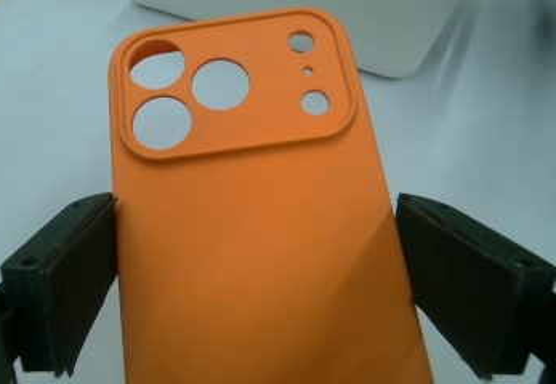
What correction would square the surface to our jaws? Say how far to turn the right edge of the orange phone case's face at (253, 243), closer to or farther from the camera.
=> turn it 3° farther from the camera
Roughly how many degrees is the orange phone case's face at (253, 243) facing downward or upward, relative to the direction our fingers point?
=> 30° up
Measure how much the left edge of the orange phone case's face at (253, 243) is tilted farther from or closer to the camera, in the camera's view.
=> 3° closer
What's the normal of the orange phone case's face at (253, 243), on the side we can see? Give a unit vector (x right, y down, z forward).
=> (0.12, -0.22, -0.97)
